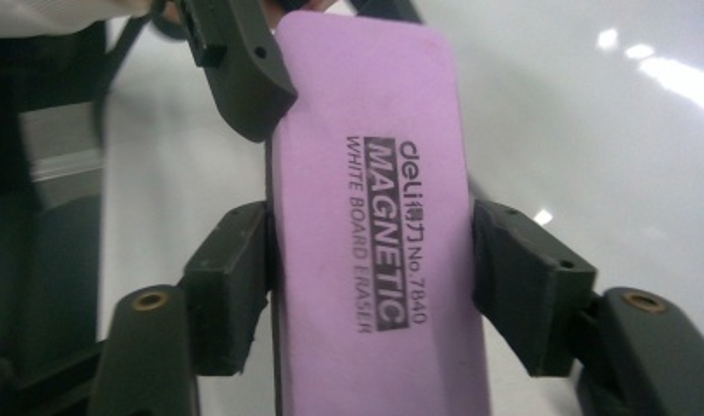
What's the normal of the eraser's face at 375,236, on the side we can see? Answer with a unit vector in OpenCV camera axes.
(0.24, -0.13, -0.96)
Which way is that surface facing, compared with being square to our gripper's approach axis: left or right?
right
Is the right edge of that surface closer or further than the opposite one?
further
